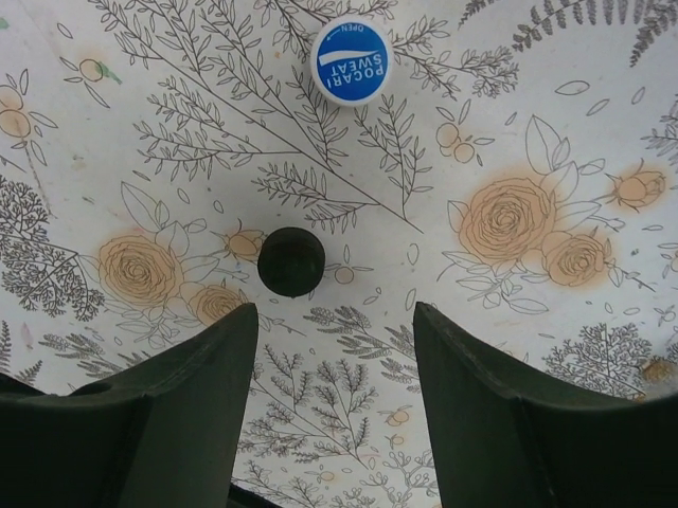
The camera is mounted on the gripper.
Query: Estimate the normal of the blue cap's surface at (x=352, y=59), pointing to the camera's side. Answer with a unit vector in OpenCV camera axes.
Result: x=-0.02, y=0.44, z=-0.90
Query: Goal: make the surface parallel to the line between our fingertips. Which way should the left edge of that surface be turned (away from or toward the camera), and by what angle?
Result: turn it 1 degree toward the camera
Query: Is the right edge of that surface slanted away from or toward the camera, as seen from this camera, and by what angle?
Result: 0 degrees
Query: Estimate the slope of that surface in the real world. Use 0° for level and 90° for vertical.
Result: 0 degrees
